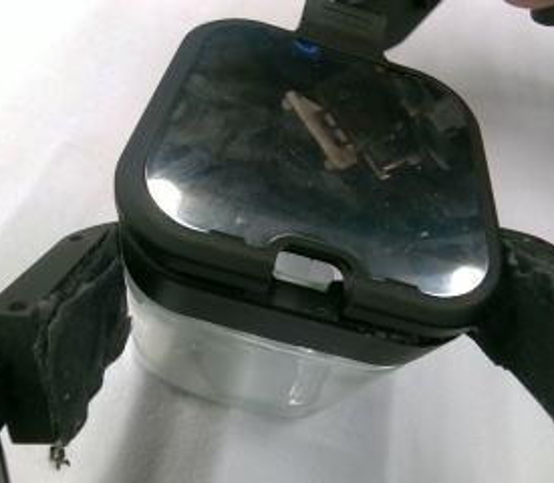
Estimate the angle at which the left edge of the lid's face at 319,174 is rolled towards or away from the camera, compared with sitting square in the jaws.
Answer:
Towards the camera by 10°.
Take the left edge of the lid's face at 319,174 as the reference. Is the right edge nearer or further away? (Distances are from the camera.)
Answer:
Further away.
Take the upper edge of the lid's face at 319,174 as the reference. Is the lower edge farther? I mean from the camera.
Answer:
No.
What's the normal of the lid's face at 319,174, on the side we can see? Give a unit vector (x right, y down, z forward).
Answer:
x=0.23, y=-0.48, z=-0.85
